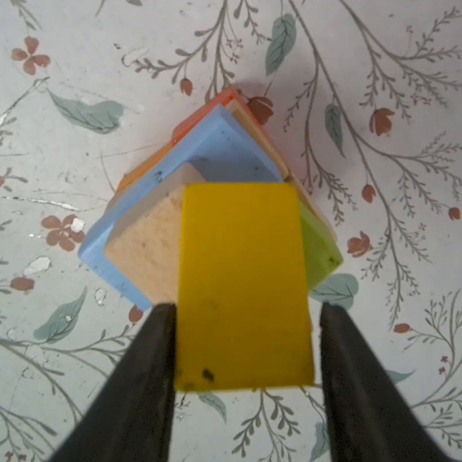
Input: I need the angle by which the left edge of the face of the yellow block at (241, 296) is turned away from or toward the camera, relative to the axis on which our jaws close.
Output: Toward by 3°.
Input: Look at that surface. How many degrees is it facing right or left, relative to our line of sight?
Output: Right by 2°.
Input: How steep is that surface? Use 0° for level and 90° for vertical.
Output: 42°.
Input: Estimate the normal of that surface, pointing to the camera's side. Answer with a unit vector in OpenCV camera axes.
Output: [0.01, -0.19, -0.98]
